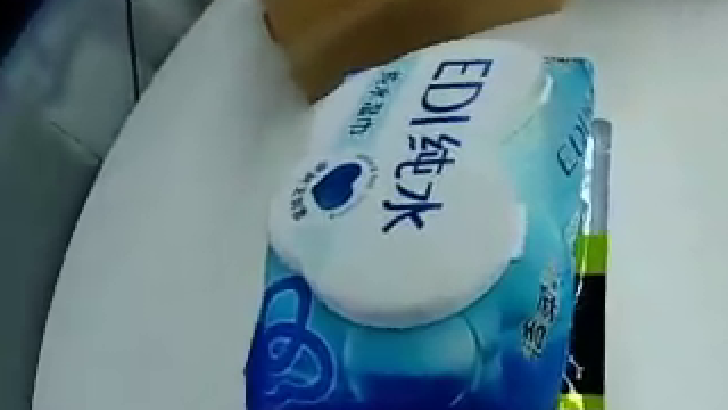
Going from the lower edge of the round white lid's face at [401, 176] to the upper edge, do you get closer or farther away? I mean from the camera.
farther away
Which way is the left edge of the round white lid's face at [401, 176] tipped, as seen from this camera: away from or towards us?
away
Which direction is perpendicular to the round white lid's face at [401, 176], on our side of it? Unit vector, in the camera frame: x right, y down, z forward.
x=-0.30, y=-0.64, z=-0.71
